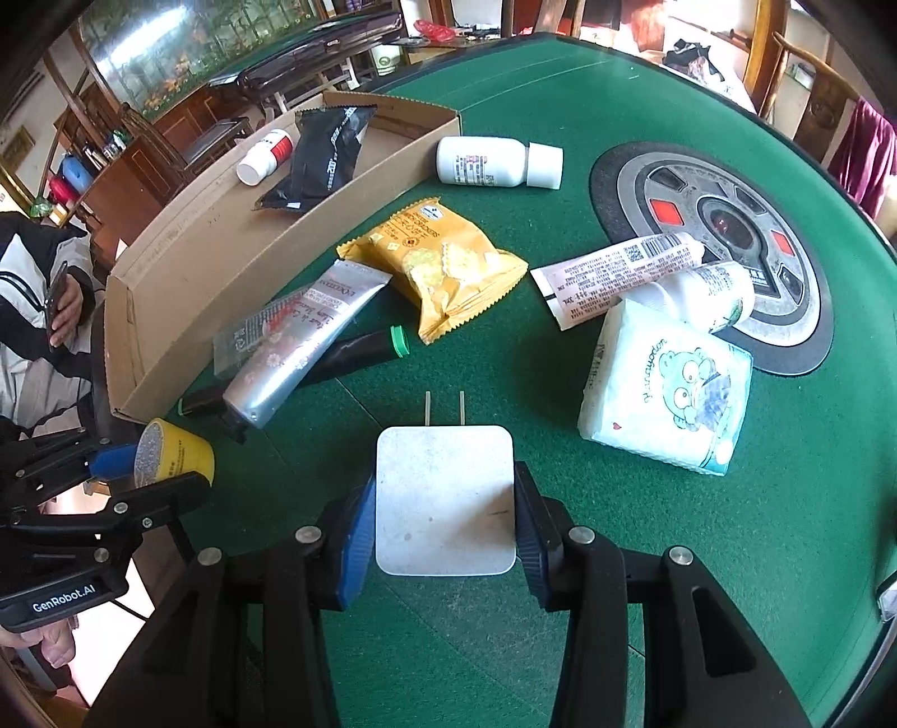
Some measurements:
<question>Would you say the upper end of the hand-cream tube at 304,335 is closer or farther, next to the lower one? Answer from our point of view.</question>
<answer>farther</answer>
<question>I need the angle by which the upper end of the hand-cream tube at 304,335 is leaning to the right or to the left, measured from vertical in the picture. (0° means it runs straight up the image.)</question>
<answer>40 deg to the right</answer>
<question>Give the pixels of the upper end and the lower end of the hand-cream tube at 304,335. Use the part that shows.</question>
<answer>373,258 and 241,418</answer>
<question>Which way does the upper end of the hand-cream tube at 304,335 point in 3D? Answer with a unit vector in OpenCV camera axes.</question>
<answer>[0.48, -0.76, 0.44]</answer>
